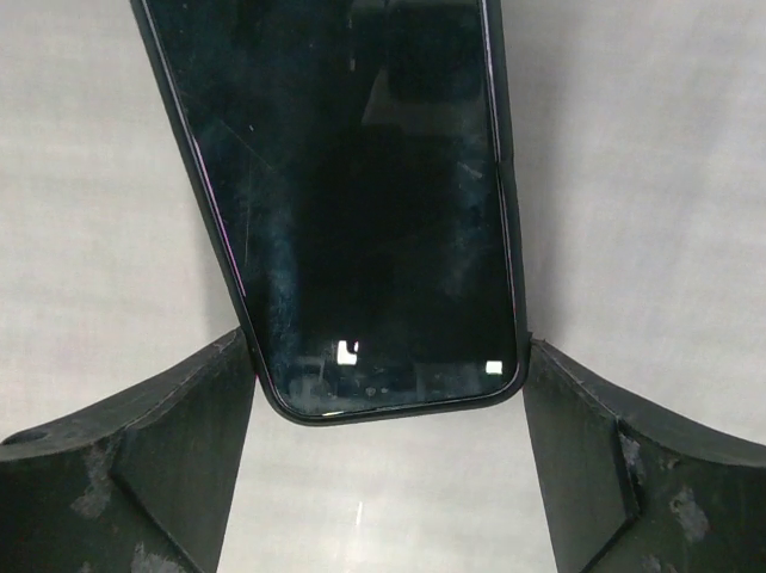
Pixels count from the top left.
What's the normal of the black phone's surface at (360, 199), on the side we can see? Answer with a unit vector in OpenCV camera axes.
(-0.05, 0.38, -0.92)
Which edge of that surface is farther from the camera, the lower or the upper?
lower
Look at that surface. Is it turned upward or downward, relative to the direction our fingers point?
up
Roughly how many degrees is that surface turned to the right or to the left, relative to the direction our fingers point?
1° left
